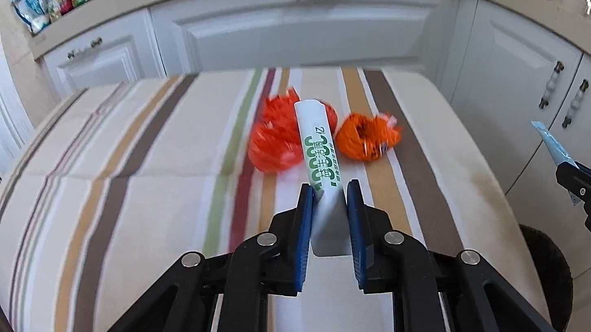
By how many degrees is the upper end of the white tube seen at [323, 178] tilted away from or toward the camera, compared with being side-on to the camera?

away by 24°

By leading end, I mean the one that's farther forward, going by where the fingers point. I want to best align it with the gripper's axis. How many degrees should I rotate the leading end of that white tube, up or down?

turn it down by 41°

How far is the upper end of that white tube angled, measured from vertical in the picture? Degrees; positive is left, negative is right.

10

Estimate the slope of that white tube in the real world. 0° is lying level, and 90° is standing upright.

17°

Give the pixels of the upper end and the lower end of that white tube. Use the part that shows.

[310, 99] and [337, 257]

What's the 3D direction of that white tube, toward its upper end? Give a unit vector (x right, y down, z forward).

(-0.10, -0.90, 0.43)

